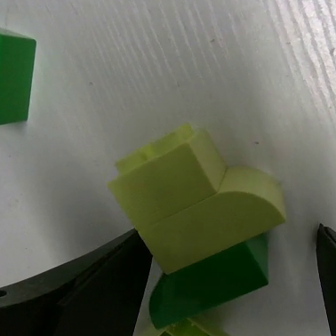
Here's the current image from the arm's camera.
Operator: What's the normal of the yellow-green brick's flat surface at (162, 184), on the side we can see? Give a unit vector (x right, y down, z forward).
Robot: x=-0.20, y=0.27, z=-0.94
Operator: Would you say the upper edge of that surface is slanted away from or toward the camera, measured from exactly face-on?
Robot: Toward the camera
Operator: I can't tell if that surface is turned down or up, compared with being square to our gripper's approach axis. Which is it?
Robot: Up
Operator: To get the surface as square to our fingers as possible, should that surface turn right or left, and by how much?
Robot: Turn it left by 1 degree
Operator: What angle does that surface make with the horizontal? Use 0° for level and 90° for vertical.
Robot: 3 degrees
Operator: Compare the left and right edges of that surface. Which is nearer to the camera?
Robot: The right edge
